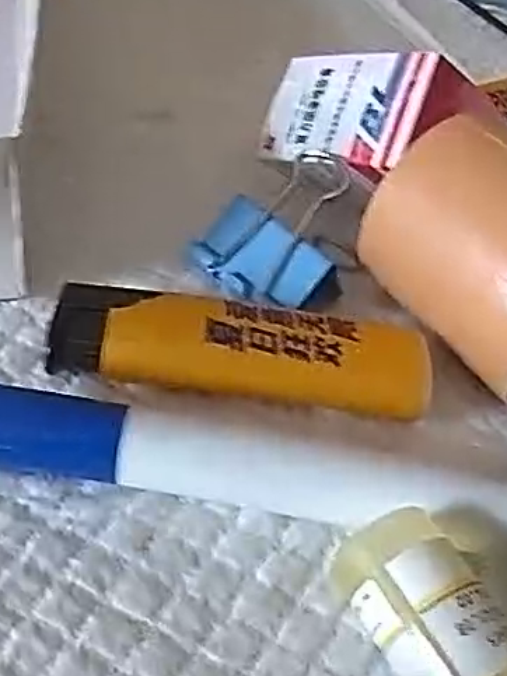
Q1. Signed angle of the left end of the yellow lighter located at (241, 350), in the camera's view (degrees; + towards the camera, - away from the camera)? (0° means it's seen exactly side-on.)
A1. -1

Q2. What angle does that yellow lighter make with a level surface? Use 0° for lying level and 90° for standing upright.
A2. 3°.

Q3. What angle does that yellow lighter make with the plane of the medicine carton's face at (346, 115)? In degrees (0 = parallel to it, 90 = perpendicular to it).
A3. 43°.

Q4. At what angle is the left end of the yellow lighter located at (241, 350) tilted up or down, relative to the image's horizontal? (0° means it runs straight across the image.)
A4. 9° up.

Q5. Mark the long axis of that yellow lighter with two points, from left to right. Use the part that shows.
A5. (48, 325) and (432, 385)

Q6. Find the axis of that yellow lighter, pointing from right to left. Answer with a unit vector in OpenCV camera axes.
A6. x=-0.99, y=-0.16, z=0.00

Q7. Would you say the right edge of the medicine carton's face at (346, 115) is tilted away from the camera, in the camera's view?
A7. Nope.

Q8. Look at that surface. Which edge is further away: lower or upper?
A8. Upper.

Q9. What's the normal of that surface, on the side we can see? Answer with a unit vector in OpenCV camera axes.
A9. x=-0.65, y=-0.26, z=-0.71

